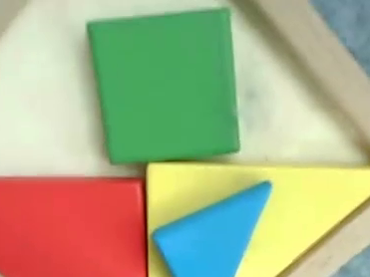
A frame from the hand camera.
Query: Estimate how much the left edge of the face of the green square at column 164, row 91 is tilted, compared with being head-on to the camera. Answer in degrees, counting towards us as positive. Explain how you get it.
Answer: Normal (right, down, forward): (-0.05, 0.10, -0.99)
Result: -5
